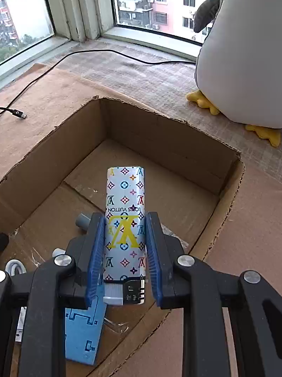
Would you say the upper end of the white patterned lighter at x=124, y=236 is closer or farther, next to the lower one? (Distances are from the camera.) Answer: farther
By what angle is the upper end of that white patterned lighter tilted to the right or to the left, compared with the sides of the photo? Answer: to the right by 1°
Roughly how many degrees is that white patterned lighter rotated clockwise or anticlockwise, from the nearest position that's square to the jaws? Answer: clockwise by 2°
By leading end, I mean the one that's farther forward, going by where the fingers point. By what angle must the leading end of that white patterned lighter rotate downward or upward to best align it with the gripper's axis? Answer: turn it downward by 46°
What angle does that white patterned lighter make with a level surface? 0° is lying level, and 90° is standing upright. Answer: 7°
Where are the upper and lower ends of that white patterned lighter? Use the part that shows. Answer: x=125, y=166 and x=122, y=305
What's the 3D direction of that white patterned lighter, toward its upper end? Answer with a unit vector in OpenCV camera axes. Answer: (-0.01, -0.92, 0.38)
